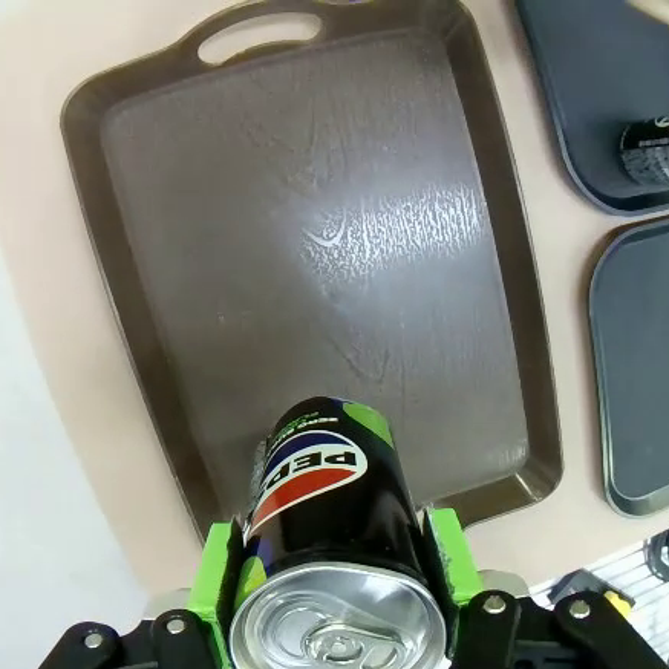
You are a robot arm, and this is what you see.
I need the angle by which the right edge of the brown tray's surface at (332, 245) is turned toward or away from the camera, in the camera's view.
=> Away by 5°.
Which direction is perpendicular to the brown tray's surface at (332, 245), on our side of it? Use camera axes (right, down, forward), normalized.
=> x=0.08, y=0.20, z=-0.98
